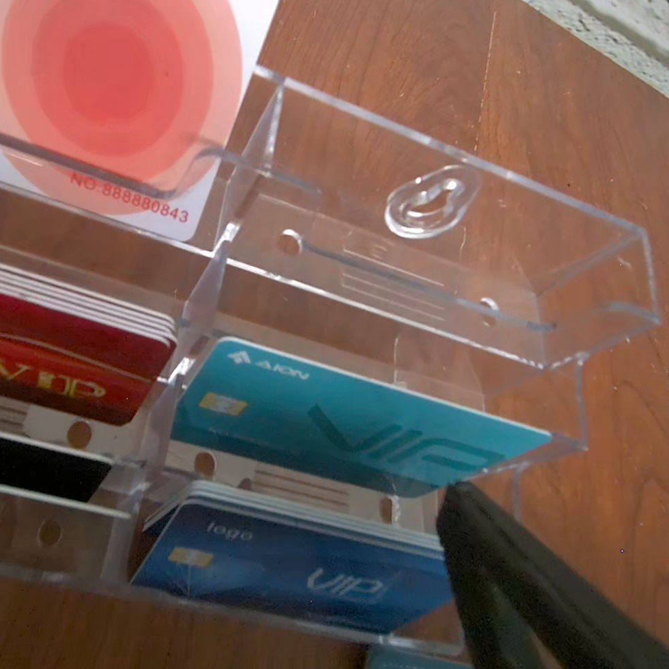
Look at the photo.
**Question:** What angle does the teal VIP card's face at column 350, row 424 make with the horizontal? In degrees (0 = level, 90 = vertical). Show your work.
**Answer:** Normal (right, down, forward): (0.07, 0.81, -0.58)
Up: (0.51, -0.26, -0.82)
Result: 72°

